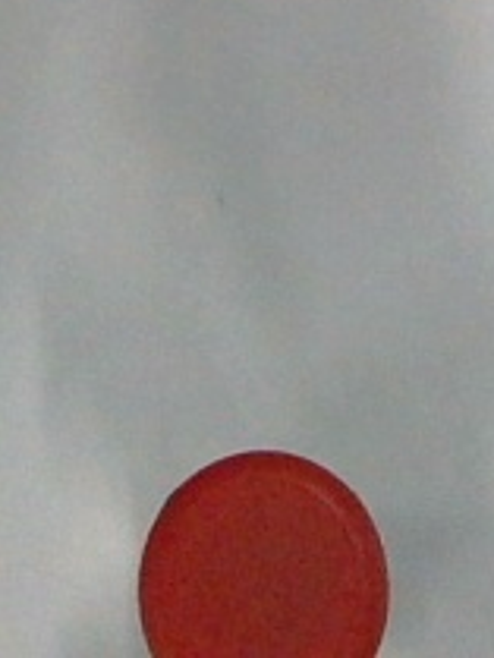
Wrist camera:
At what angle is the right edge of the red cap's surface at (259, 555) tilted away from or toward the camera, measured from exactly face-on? Toward the camera by 1 degree
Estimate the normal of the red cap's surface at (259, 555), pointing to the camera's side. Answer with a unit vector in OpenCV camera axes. x=-0.03, y=-0.22, z=-0.98
